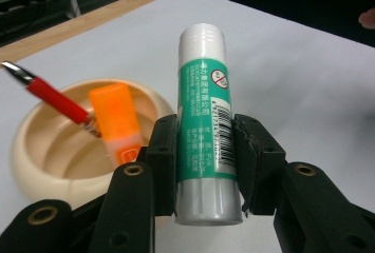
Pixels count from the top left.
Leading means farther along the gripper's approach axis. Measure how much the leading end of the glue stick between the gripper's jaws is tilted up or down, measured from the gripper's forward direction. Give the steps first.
Ends: upper x=200, y=23; lower x=211, y=224
Axis, lower to upper (right, down, forward): [-0.01, -0.89, 0.46]
Fingers: [-0.02, -0.30, 0.95]
Result: 45 degrees up.

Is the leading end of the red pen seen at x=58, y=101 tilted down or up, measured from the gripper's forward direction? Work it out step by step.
Ends: right x=103, y=132; left x=2, y=62
Axis, left to right (right, down, forward): [0.55, 0.55, 0.62]
Fingers: [-0.02, -0.30, 0.95]
Result: Down.

